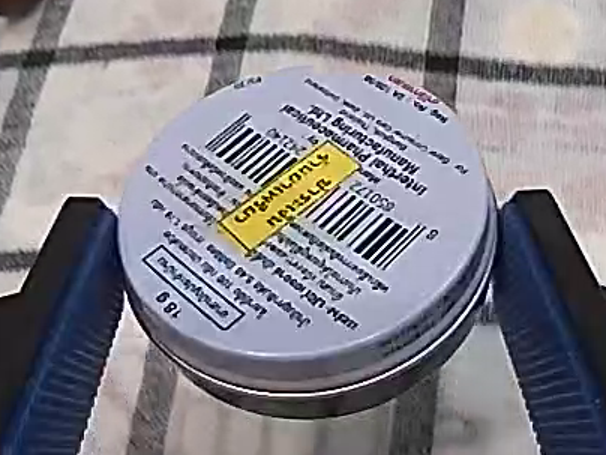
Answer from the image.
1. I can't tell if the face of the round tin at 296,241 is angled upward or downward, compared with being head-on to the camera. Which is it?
Up
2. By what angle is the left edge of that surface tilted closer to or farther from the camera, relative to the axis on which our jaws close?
Farther by 8 degrees
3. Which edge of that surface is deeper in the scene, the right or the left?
Left
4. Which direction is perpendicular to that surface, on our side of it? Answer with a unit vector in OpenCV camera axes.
(-0.13, -0.50, -0.85)
